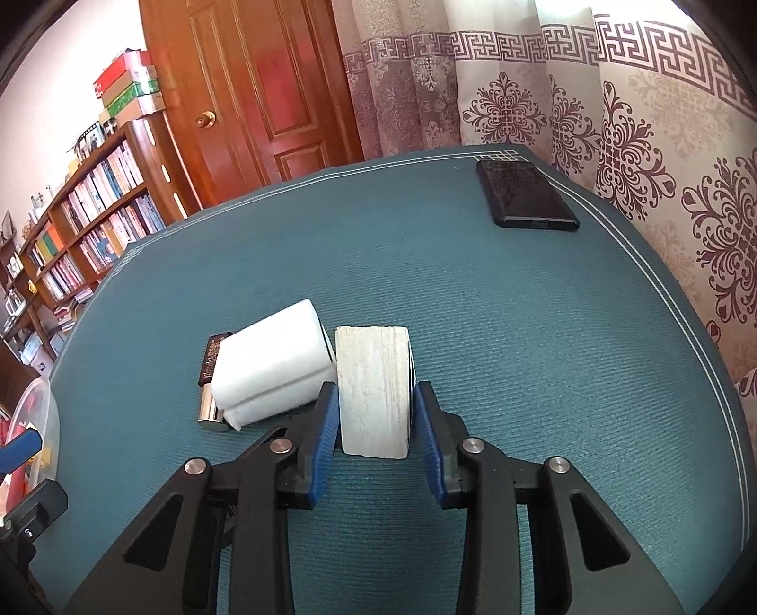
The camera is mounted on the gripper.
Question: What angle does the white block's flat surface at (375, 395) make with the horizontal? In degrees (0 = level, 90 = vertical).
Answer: 45 degrees.

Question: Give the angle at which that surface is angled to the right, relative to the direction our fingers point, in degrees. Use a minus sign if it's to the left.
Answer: -6

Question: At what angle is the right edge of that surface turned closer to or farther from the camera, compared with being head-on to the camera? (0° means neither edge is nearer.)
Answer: 6 degrees closer to the camera.

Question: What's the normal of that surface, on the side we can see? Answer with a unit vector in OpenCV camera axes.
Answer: (-0.08, 0.02, -1.00)

